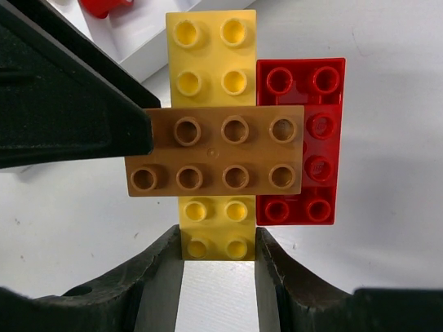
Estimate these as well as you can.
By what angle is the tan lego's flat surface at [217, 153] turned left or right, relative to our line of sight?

left by 6 deg

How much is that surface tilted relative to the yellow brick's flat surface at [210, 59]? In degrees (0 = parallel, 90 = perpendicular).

1 deg

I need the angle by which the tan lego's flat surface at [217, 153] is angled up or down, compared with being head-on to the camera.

down by 7 deg

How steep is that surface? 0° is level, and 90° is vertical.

22 deg

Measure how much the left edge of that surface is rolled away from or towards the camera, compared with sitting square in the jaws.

away from the camera by 3 deg

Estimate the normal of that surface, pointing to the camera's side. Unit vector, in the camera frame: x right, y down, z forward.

[-0.09, 0.17, -0.98]

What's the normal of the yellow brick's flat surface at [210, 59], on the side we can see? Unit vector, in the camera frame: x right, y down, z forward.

[-0.10, 0.17, -0.98]

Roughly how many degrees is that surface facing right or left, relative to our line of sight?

left by 8 deg

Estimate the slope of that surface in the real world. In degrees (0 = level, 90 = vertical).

21 deg

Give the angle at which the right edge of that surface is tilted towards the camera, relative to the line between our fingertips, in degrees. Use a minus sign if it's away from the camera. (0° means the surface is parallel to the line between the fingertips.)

4

